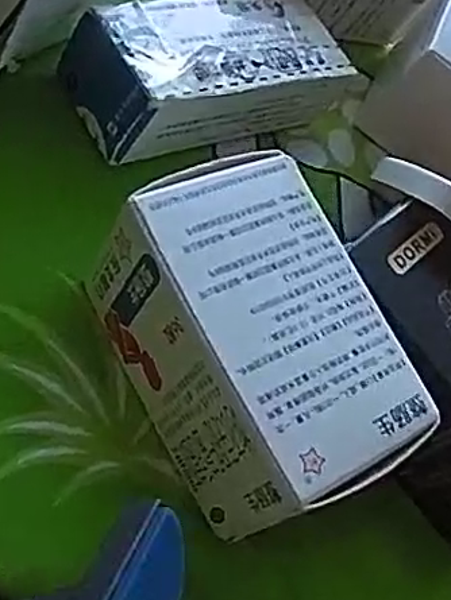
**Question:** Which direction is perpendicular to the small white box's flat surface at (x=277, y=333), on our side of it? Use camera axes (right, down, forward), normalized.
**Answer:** [0.36, -0.40, -0.84]

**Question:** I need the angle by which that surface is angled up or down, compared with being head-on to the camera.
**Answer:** up by 24 deg

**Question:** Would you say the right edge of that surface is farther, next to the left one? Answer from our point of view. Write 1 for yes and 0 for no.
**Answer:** 1

